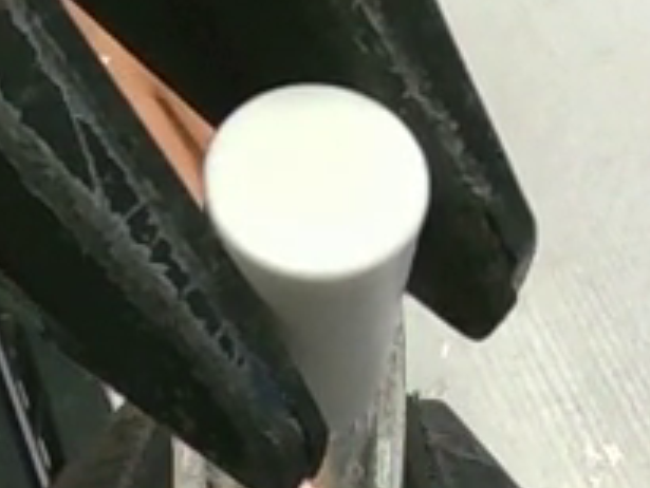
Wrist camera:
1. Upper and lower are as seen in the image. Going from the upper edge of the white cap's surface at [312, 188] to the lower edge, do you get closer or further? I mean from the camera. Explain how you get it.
Normal (right, down, forward): (0.02, -0.41, -0.91)
Result: Closer
